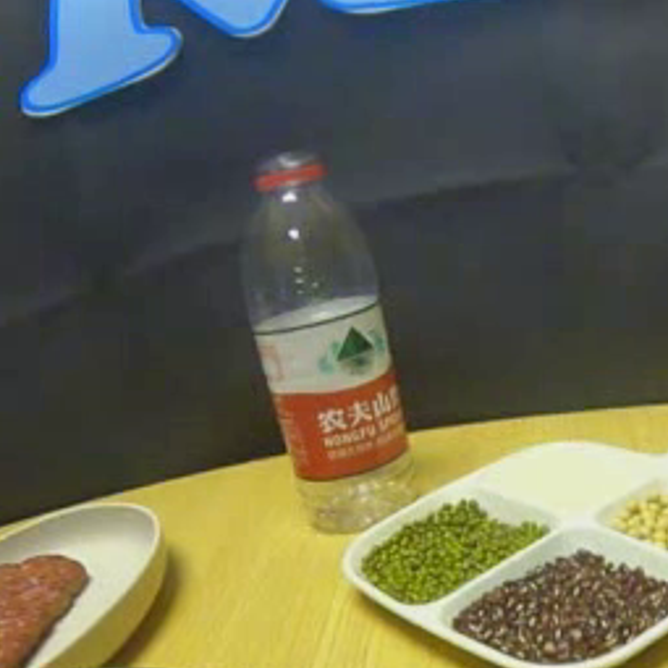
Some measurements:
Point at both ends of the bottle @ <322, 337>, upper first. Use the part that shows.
<286, 152> and <368, 526>
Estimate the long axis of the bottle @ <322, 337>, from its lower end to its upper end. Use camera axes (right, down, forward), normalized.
(-0.21, -0.98, -0.06)
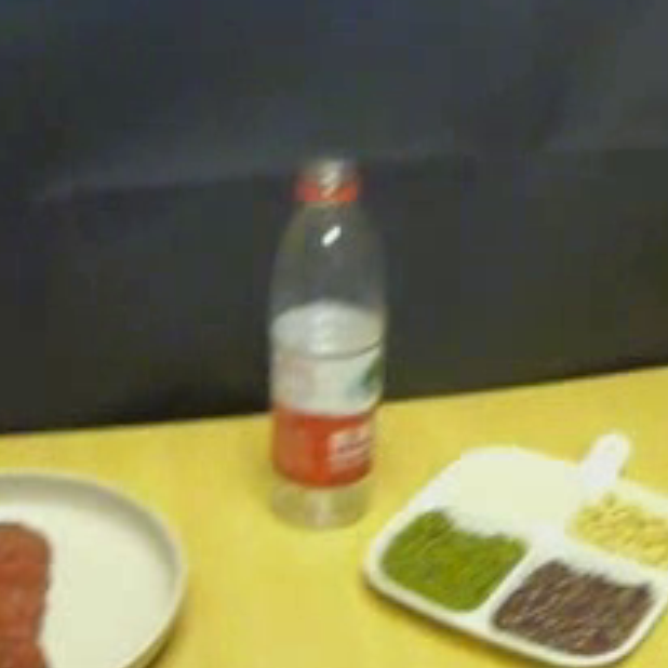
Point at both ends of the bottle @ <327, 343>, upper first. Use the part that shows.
<323, 160> and <322, 527>
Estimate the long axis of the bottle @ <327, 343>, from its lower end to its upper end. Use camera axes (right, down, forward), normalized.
(0.00, -0.96, -0.28)
